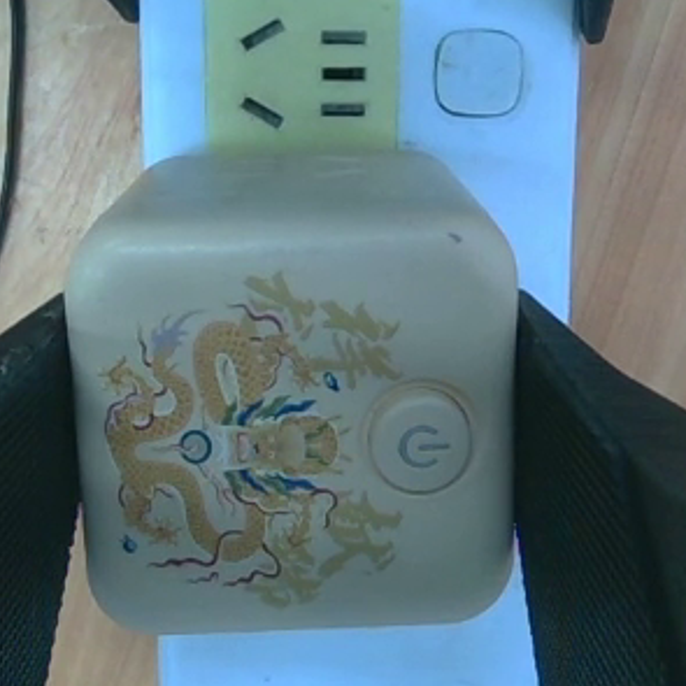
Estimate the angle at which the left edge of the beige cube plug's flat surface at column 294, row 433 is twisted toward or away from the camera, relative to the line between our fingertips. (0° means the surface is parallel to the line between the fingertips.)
Toward the camera by 3°.

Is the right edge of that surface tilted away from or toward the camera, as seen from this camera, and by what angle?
Away from the camera by 1°.

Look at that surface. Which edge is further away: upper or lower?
The lower edge.

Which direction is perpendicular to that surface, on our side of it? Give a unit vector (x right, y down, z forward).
x=0.06, y=0.26, z=-0.96

